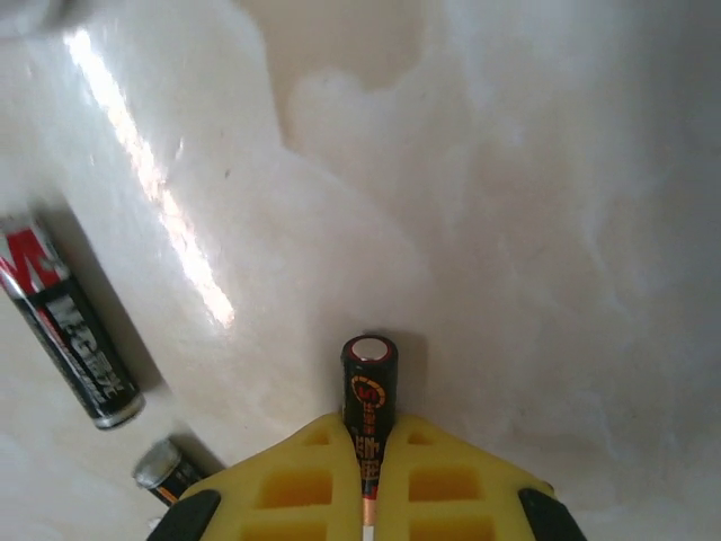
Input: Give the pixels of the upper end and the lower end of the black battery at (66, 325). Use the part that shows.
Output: (3, 219) and (124, 422)
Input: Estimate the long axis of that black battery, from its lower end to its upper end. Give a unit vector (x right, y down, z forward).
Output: x=-0.23, y=-0.89, z=-0.40
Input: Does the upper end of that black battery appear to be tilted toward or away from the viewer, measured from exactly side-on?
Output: Toward
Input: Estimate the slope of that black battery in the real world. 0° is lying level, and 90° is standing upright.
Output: 1 degree
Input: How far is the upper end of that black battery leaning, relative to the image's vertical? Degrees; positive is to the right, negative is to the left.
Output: -31
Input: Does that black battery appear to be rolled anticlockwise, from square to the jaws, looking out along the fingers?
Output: Yes
